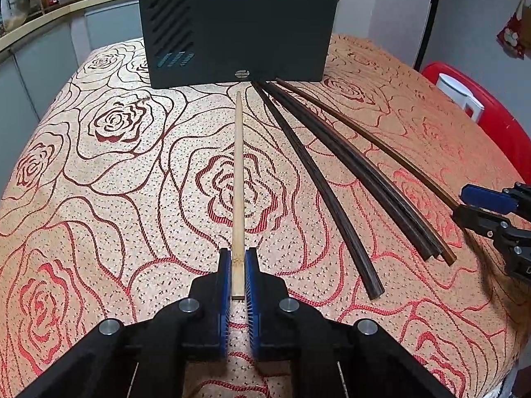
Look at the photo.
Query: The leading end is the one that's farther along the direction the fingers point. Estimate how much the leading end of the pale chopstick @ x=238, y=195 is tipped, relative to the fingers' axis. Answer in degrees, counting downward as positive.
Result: -34
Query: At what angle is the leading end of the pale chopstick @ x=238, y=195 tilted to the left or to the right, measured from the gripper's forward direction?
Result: 1 degree right
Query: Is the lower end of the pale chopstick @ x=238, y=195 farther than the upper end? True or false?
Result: False
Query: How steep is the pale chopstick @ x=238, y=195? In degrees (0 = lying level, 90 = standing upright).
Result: 1 degree
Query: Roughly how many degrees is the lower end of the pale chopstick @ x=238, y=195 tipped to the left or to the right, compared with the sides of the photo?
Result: 0 degrees
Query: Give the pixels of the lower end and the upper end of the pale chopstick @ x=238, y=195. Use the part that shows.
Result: x=238, y=300 and x=239, y=90
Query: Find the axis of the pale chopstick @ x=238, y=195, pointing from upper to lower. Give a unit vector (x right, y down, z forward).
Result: [0.06, 0.77, -0.64]
